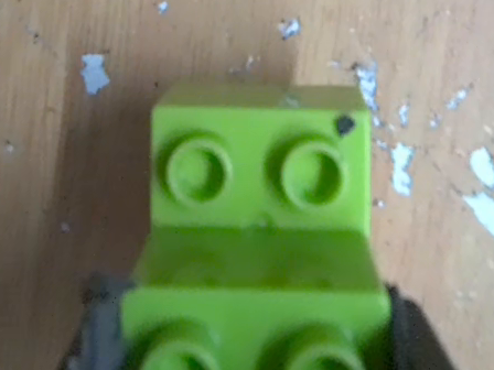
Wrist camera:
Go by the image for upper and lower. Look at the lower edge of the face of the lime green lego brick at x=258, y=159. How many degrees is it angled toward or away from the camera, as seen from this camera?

11° away.

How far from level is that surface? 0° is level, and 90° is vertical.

5°.

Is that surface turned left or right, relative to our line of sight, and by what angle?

1° right.

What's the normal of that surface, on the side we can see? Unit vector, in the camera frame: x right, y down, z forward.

[0.01, 0.22, -0.97]

